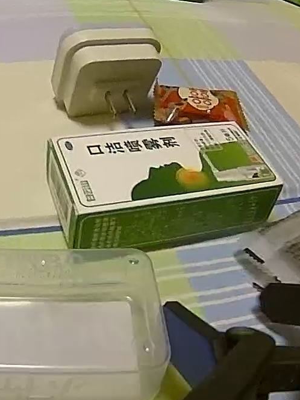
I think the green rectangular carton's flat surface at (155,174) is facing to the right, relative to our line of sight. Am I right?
Yes.
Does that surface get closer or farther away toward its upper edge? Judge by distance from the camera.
Farther away.
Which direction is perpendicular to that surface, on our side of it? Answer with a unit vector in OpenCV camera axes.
(0.20, -0.69, -0.70)
